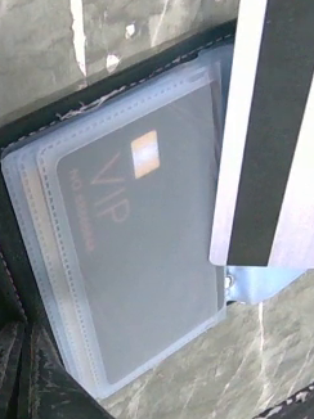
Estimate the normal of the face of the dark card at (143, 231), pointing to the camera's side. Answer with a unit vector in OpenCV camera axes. (0.65, 0.35, -0.67)
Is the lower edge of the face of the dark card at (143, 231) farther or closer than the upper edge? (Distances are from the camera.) Farther.
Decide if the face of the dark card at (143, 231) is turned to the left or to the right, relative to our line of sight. To the right.
